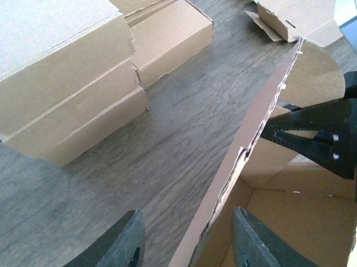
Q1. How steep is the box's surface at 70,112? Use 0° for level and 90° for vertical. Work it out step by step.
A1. Normal (right, down, forward): (0.66, 0.67, -0.33)
Up: (-0.04, -0.42, -0.91)
Result: 89°

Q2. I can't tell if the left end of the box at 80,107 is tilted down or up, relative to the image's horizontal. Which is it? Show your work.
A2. Ends: left 15,153; right 136,68
Result: down

